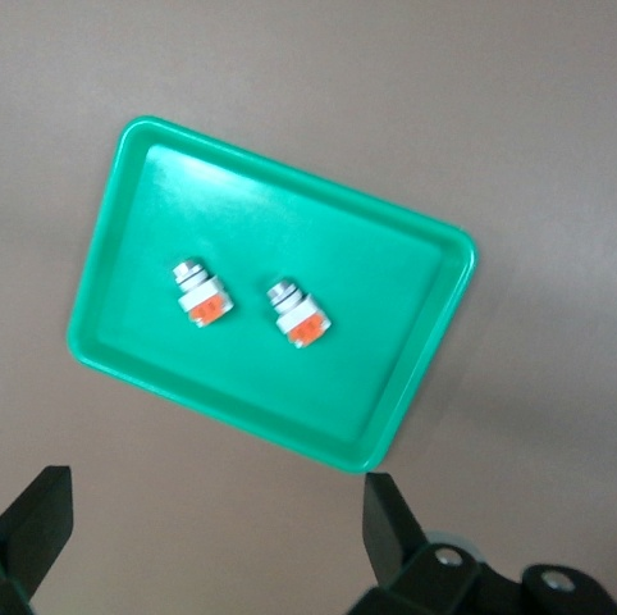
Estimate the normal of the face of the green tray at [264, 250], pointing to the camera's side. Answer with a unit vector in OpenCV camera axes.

[-0.04, 0.21, -0.98]

